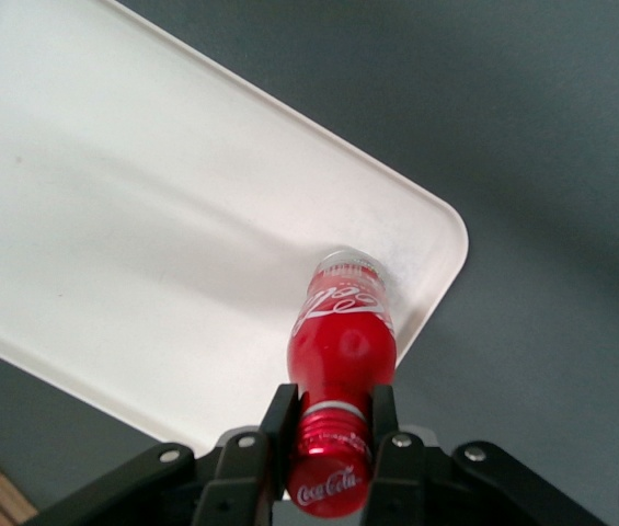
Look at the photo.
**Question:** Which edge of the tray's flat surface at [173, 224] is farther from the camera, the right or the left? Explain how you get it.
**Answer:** Normal (right, down, forward): [-0.11, 0.18, -0.98]
Result: left

